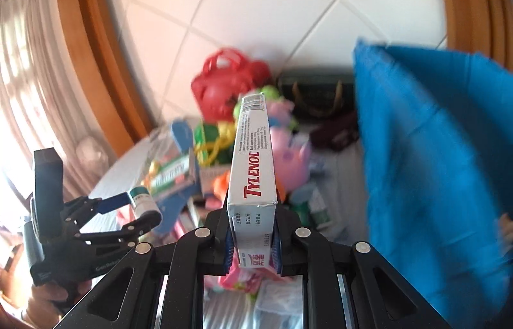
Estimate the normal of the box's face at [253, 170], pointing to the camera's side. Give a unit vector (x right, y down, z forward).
x=-0.01, y=-0.73, z=-0.69
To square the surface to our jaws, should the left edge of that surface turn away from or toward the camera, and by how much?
turn it toward the camera by 1 degree
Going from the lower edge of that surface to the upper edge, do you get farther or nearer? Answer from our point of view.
farther
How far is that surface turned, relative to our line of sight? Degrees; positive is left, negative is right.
1
